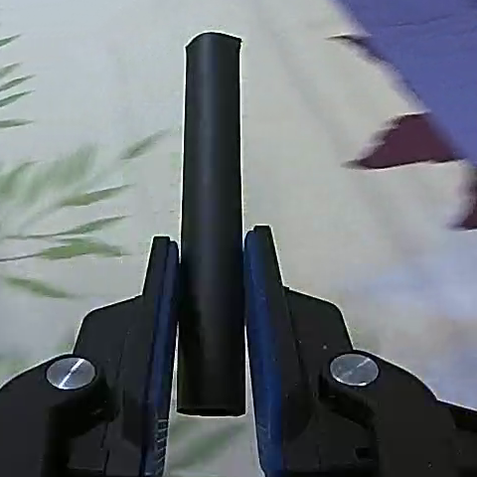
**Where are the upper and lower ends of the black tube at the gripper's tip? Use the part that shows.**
(x=213, y=32) and (x=213, y=416)

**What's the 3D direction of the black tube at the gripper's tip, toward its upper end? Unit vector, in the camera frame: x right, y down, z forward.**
x=-0.02, y=-0.92, z=0.39

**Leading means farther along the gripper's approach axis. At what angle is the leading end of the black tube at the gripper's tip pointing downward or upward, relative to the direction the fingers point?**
up by 39 deg

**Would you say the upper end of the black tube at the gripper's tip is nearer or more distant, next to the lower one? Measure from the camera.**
more distant

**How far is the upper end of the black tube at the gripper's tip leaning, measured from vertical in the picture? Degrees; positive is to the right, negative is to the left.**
0

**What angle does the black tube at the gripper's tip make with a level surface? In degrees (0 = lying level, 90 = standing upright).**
12 deg

